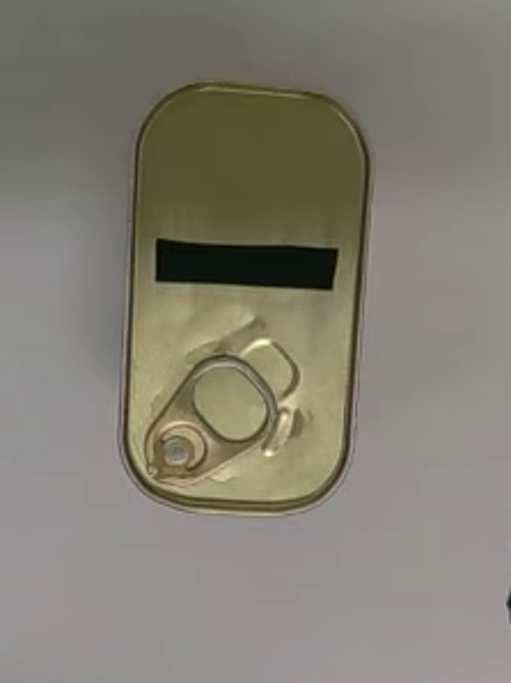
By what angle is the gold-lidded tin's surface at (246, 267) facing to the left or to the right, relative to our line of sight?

To the right by 1 degree.

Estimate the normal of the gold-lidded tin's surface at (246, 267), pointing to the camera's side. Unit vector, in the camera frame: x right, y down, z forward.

(0.03, 0.01, -1.00)

